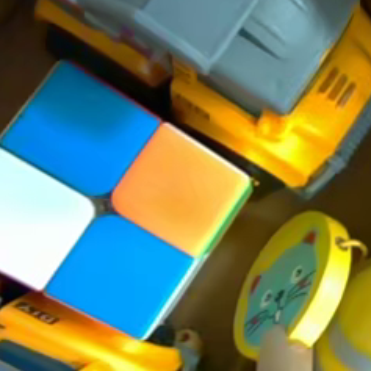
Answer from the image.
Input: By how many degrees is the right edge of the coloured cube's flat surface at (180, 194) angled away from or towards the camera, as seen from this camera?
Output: Towards the camera by 8 degrees.
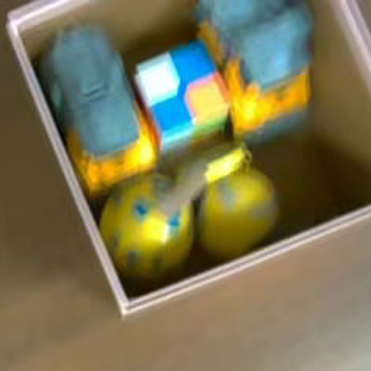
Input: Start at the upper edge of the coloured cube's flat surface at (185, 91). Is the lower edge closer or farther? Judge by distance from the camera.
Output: Closer.
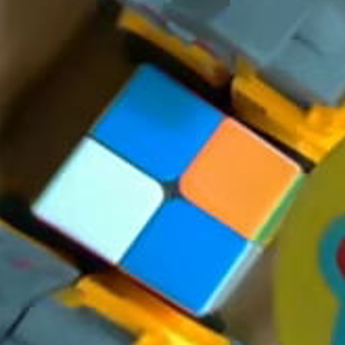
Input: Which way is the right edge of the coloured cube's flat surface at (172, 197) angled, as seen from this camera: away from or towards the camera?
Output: Towards the camera.
